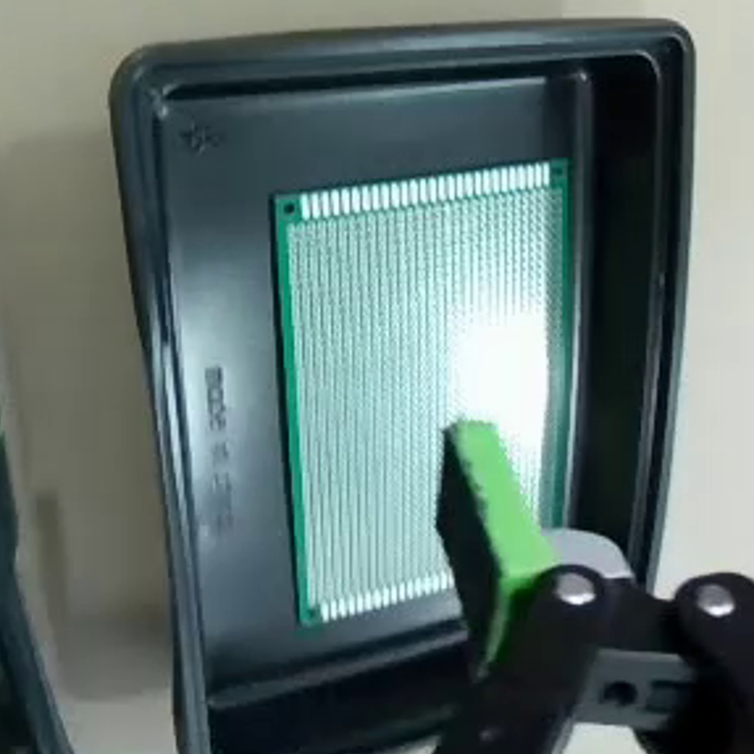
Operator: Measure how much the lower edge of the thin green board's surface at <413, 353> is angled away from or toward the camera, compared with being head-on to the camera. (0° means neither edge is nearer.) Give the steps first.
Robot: Normal (right, down, forward): [0.39, 0.36, -0.85]
Result: Away by 22°.
